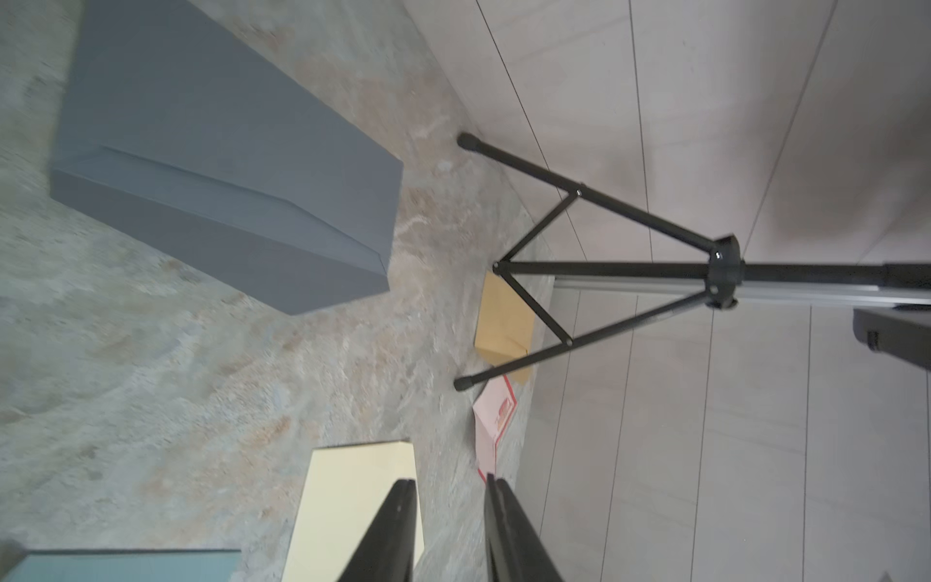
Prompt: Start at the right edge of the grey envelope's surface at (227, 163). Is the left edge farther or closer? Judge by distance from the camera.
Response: Closer

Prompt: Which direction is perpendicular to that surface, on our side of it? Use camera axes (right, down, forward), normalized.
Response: [0.83, 0.08, -0.55]

